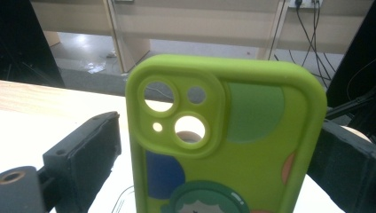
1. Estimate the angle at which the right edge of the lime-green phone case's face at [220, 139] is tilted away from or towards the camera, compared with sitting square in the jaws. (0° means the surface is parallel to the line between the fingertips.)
Towards by 9 deg
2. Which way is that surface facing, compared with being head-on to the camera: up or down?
Down
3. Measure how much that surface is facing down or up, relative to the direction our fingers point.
Down by 4 deg
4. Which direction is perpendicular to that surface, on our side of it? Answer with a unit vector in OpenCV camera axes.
(-0.16, 0.36, -0.92)
